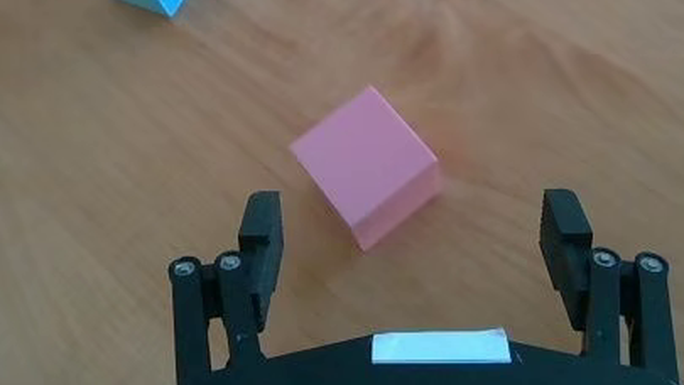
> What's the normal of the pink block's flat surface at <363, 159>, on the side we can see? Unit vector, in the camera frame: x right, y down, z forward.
[-0.14, -0.28, -0.95]
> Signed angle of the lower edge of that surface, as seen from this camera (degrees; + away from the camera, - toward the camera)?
-19
